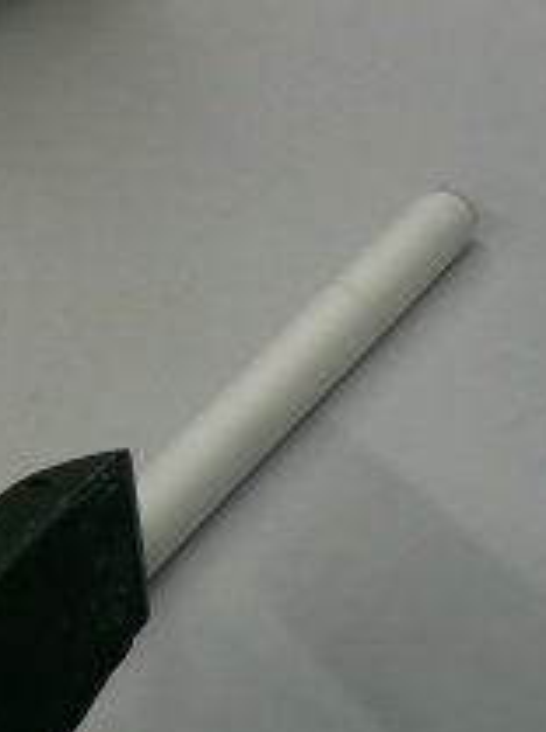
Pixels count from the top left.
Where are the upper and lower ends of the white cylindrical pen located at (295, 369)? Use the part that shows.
(464, 198) and (118, 550)
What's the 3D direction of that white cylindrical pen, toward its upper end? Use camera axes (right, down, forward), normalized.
(0.69, -0.70, 0.18)
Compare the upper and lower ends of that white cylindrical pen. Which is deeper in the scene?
Upper
